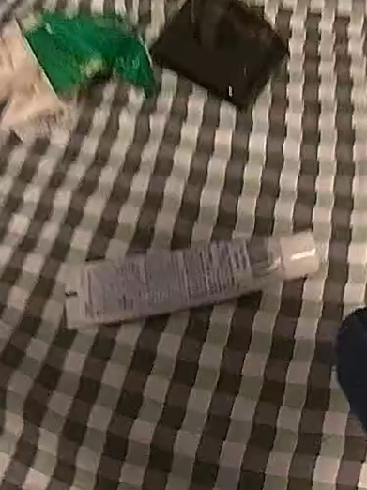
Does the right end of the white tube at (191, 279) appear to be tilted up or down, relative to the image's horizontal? Up.
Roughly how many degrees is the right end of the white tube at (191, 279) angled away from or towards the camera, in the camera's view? 10° towards.
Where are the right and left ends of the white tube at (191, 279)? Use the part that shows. (318, 250) and (63, 302)
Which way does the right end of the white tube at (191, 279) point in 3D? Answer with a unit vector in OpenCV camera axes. (0.97, -0.20, -0.16)
